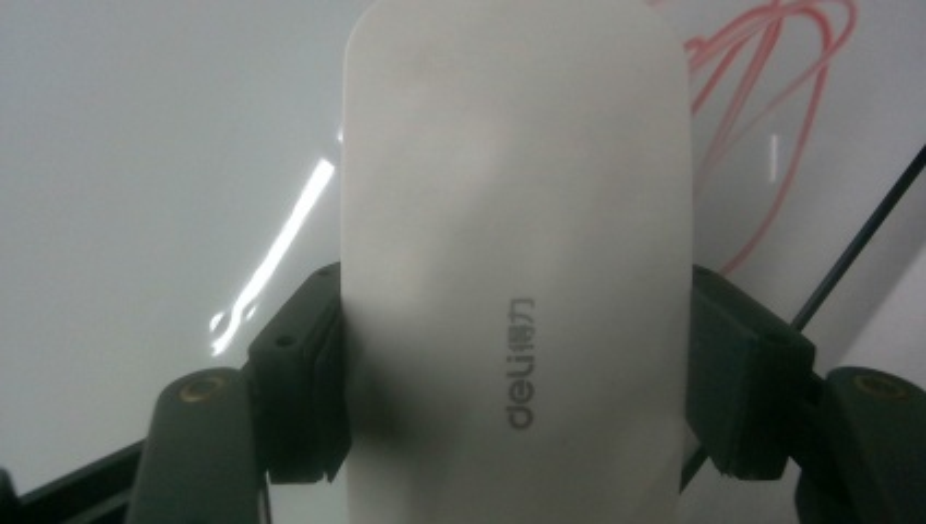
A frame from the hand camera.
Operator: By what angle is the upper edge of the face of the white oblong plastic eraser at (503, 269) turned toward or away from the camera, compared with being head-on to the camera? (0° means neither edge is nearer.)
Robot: toward by 3°
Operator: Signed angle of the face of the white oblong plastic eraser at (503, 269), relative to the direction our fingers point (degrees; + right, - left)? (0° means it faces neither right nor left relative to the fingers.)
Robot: -1
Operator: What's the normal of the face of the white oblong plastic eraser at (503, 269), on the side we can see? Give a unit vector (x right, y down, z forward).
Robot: (-0.02, 0.04, -1.00)
